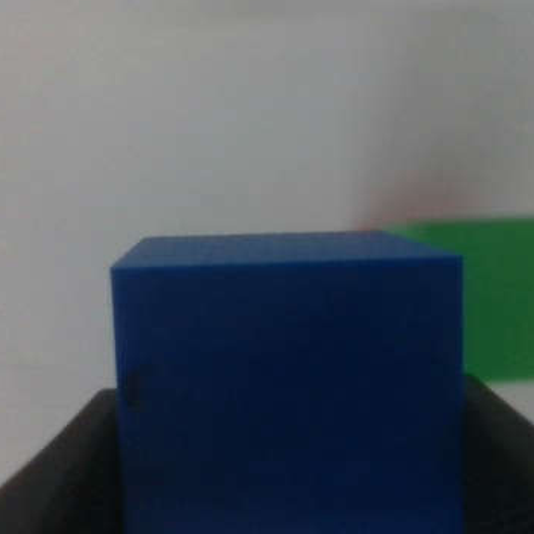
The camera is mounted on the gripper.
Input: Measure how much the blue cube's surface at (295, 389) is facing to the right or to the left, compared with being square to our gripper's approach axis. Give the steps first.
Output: Normal (right, down, forward): [0.05, 0.00, -1.00]
Fingers: [0.00, -0.38, 0.93]
Result: to the right by 4 degrees
